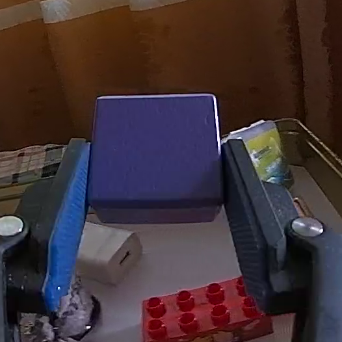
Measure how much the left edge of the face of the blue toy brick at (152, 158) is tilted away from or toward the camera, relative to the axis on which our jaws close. 2 degrees away.
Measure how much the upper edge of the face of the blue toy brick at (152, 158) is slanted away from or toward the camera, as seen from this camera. 24 degrees away.
